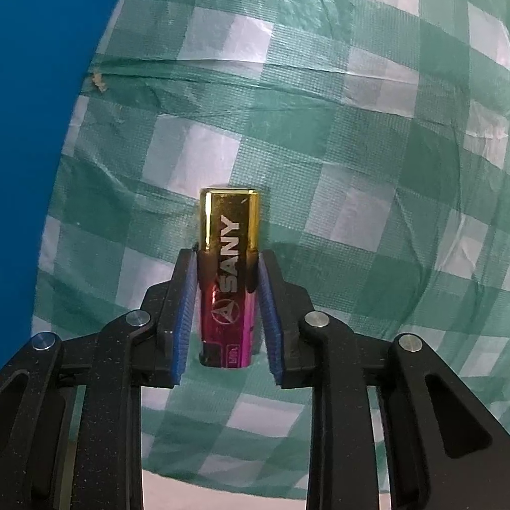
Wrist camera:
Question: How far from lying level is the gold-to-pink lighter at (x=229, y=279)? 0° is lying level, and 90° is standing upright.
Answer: 0 degrees

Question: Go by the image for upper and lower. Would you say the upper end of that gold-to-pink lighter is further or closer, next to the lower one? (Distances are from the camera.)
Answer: Closer

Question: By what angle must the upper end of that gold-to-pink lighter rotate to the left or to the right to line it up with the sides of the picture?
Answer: Turn it 1 degree to the left

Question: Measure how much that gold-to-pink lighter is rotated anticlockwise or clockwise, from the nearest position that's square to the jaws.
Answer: 1 degree clockwise

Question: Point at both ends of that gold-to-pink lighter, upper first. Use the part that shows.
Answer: (x=230, y=188) and (x=226, y=369)

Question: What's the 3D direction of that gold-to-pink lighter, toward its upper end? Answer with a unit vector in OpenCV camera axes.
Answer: (0.03, -0.96, -0.28)

